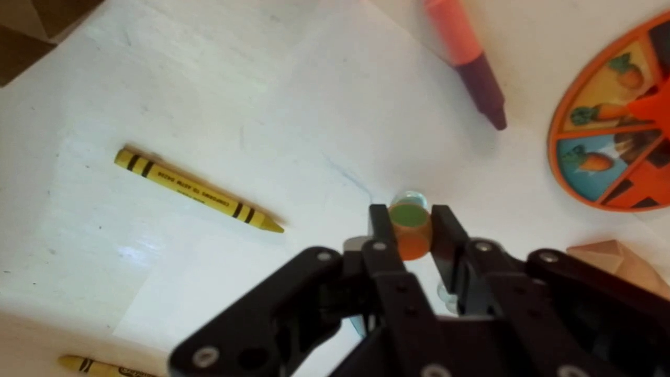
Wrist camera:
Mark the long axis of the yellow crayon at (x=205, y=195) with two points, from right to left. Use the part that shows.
(x=283, y=231) and (x=117, y=155)
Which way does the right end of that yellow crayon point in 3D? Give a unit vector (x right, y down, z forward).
(0.83, 0.44, 0.33)
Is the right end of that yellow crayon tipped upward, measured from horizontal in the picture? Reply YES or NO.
NO
